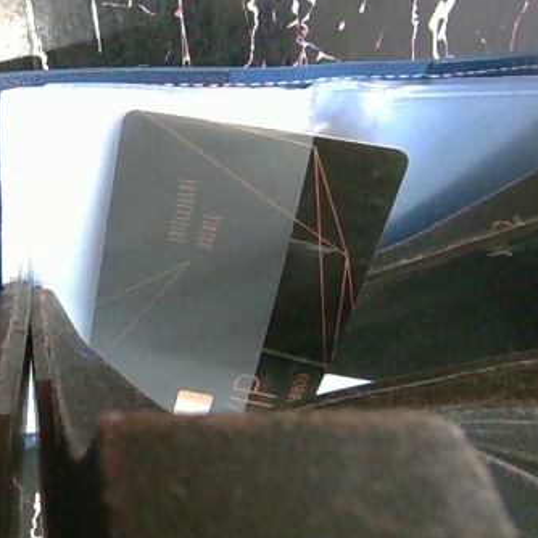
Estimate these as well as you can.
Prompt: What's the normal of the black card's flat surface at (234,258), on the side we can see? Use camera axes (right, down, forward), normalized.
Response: [-0.05, 0.49, -0.87]

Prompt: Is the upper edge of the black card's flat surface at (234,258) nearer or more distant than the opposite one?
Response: nearer

